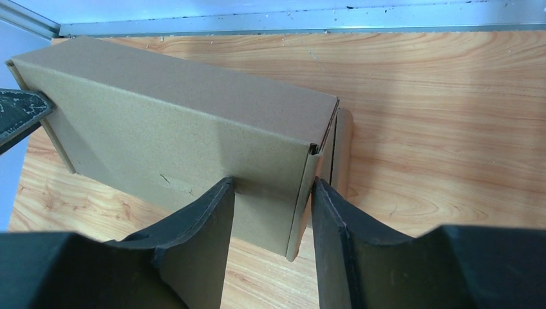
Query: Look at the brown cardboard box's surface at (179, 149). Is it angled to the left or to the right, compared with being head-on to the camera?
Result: Left.
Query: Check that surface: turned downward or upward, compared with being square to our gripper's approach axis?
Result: Up.
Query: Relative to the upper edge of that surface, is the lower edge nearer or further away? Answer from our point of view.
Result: Further away.
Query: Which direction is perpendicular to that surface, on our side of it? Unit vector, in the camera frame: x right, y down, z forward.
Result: x=-0.35, y=0.56, z=-0.75
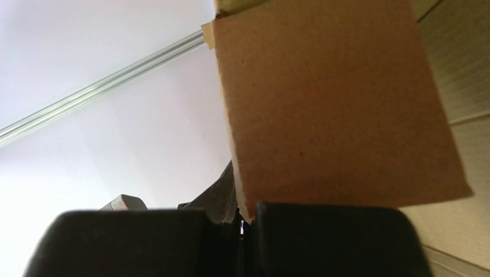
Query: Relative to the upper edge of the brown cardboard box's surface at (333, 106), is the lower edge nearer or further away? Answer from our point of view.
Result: Nearer.
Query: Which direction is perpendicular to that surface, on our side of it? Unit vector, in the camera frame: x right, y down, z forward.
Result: x=-0.13, y=-0.11, z=-0.99
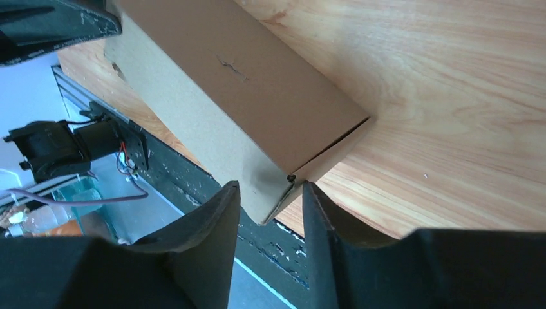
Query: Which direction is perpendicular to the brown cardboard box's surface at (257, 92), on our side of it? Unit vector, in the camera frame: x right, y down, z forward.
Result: x=0.30, y=-0.58, z=-0.76
